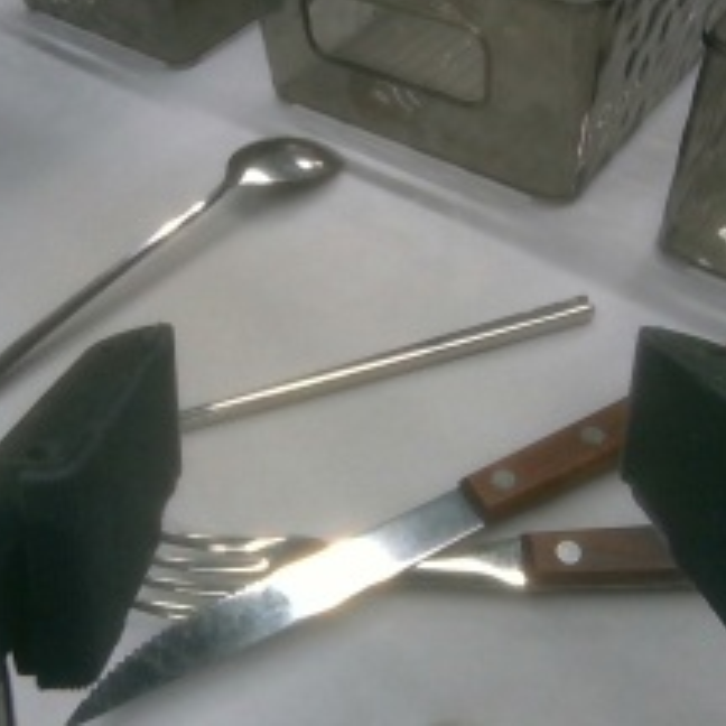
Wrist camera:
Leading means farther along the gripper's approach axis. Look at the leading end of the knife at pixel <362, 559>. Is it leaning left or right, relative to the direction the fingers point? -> right
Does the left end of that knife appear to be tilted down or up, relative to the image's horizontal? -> down
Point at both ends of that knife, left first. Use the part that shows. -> <64, 709> and <636, 420>
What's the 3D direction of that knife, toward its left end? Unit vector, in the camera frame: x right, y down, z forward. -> (-0.89, 0.41, -0.18)
